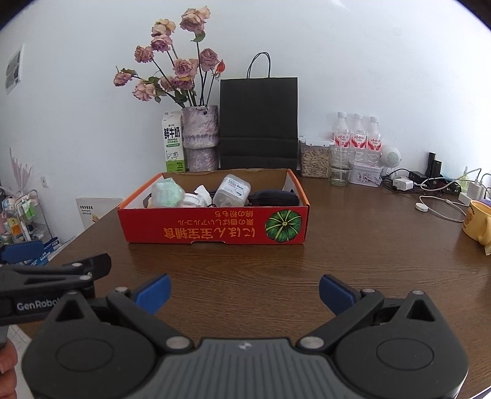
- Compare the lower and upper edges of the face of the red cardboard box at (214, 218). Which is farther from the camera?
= The lower edge.
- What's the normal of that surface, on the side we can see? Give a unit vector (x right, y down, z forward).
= (-0.03, 0.42, -0.91)
